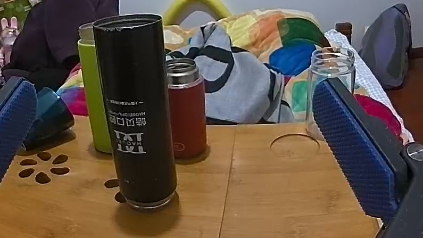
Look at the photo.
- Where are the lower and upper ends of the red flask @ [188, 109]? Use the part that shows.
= [193, 160] and [182, 58]
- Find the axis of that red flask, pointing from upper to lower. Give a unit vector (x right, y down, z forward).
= (0.08, 0.90, 0.44)
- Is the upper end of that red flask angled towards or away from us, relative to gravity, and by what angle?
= away by 3 degrees
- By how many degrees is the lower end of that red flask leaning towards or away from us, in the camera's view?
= away by 24 degrees
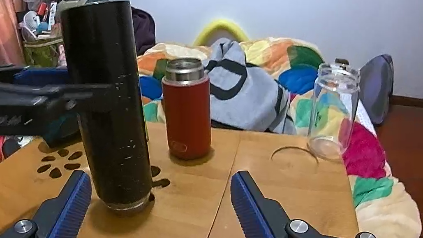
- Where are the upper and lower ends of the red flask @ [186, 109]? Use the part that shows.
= [183, 58] and [188, 161]
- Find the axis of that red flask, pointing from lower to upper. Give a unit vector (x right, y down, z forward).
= (-0.01, -0.92, -0.40)
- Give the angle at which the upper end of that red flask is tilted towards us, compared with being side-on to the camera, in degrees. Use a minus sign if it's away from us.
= 22
